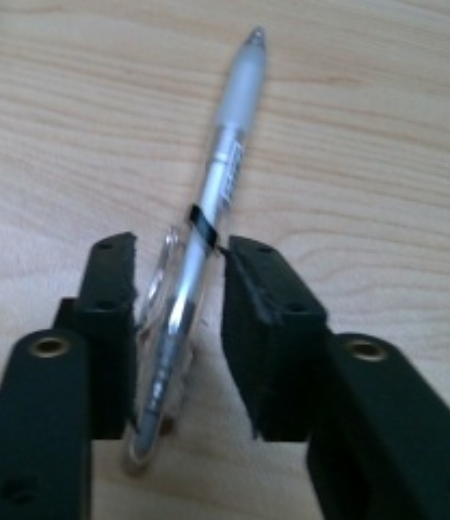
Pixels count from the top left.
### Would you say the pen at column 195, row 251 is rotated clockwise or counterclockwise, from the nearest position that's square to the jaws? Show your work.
Ends: upper column 259, row 28; lower column 133, row 465
Axis, lower to upper (right, down, forward): [0.21, -0.85, 0.48]
Fingers: [-0.17, -0.31, 0.94]
Result: Clockwise

